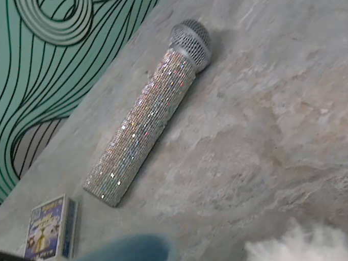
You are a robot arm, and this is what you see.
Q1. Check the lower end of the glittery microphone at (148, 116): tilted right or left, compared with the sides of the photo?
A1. Left.

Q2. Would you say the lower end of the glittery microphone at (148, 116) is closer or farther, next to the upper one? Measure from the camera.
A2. Closer.

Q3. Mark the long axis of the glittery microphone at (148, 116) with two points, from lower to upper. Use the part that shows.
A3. (99, 198) and (203, 26)

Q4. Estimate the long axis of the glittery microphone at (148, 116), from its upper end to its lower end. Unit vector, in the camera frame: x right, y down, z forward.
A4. x=-0.54, y=0.78, z=-0.31

